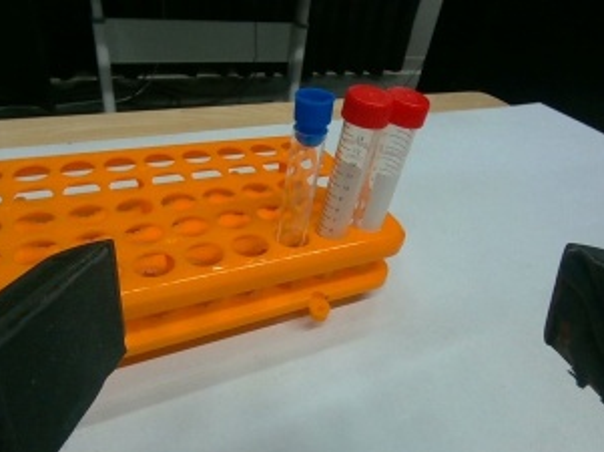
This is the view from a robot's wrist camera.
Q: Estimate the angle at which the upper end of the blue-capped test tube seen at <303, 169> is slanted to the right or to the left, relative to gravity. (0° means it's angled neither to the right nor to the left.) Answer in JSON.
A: {"direction": "none", "degrees": 0}
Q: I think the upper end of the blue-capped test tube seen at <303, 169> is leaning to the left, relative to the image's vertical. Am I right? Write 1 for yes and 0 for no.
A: 0
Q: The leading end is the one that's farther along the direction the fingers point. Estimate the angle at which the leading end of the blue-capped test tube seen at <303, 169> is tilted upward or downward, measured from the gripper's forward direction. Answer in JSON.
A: {"direction": "down", "degrees": 64}
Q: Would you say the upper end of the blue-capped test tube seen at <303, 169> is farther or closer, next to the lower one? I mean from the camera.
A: Closer.
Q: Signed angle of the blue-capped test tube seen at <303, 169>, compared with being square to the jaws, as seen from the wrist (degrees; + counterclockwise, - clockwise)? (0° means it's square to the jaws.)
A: -8
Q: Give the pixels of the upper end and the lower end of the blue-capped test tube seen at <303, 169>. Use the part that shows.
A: <317, 88> and <290, 246>
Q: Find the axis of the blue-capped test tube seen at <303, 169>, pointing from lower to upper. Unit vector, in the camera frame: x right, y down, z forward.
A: x=0.14, y=-0.75, z=-0.65
